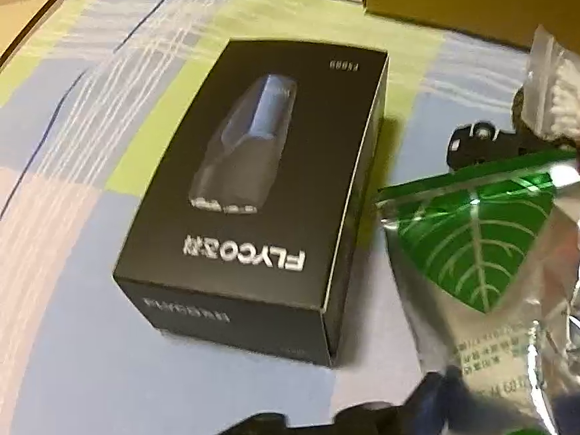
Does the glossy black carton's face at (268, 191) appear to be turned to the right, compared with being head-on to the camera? No.
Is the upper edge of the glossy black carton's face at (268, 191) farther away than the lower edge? Yes.
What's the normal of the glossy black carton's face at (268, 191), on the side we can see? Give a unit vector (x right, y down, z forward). [-0.15, -0.54, -0.83]
